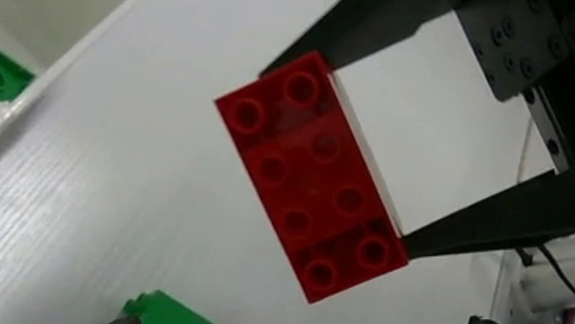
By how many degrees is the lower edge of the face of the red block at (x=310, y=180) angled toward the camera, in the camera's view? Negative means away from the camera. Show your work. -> Normal (right, down, forward): [-0.15, 0.03, -0.99]
Result: -3
